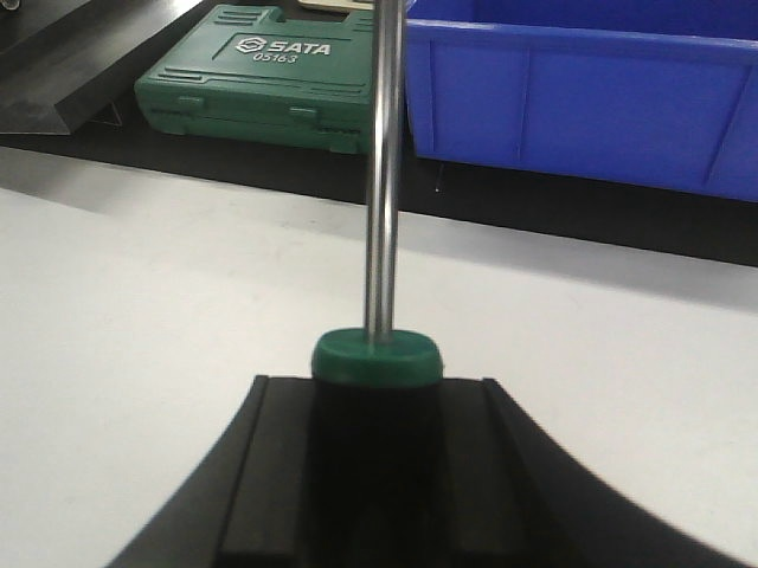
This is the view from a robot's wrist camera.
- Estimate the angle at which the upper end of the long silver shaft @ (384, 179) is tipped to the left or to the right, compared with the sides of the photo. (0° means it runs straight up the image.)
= 2° to the right.
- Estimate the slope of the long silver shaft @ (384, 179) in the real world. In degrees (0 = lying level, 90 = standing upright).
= 46°.
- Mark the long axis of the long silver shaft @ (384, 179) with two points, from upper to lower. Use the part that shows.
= (390, 0) and (379, 342)
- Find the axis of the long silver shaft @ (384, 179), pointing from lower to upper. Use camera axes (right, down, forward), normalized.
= x=0.03, y=-1.00, z=-0.07
